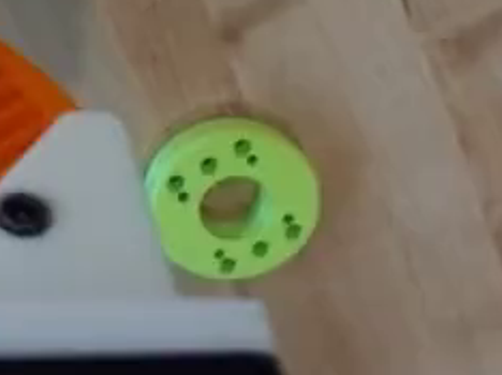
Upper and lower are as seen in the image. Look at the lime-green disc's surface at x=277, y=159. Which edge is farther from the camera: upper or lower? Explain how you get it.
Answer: Normal (right, down, forward): (0.37, 0.37, -0.85)
Result: Lower
